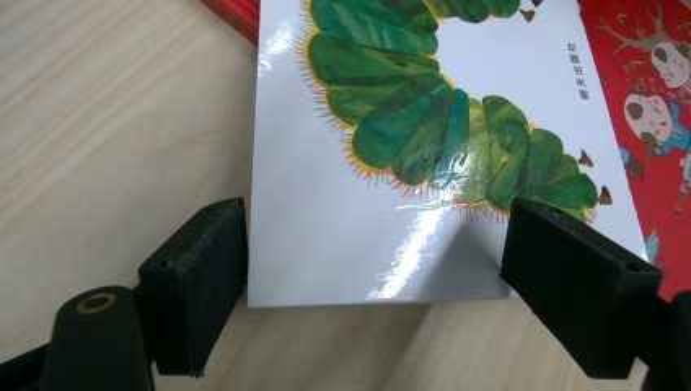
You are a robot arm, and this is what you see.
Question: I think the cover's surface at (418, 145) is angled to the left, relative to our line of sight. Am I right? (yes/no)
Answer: no

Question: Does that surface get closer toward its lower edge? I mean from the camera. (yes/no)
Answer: yes

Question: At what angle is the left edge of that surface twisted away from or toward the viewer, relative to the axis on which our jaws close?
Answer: 10 degrees toward the viewer

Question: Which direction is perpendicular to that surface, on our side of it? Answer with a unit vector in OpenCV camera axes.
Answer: x=0.18, y=-0.27, z=-0.95

